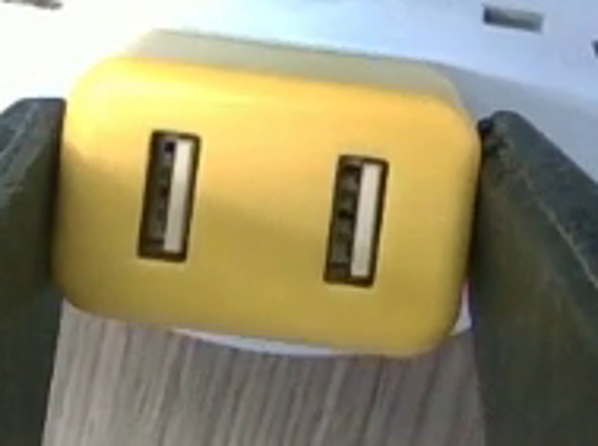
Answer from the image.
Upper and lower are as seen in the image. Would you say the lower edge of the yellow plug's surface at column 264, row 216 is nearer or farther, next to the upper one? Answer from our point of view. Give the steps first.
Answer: Normal (right, down, forward): [-0.03, 0.15, -0.99]
Result: farther
